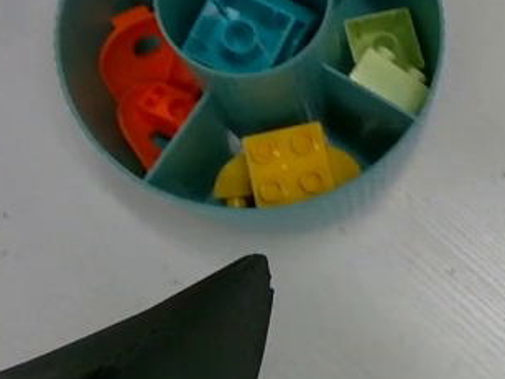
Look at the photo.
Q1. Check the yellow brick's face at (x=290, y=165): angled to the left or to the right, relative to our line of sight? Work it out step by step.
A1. Normal (right, down, forward): (-0.21, -0.22, -0.95)
Result: Left

